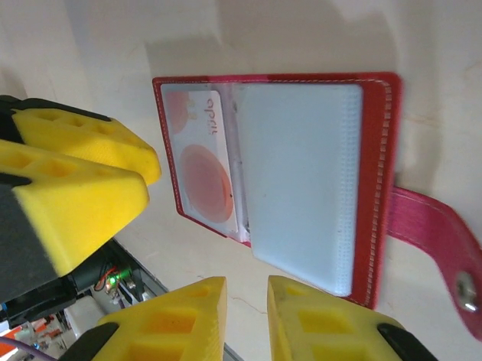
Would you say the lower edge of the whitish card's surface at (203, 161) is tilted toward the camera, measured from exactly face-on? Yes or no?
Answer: no
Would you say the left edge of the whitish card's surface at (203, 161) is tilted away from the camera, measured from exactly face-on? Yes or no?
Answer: yes
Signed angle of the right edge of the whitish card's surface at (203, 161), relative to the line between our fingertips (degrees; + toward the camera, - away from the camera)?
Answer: 46
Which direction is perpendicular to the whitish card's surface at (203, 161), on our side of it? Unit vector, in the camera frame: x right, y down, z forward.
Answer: x=-0.73, y=0.33, z=-0.59
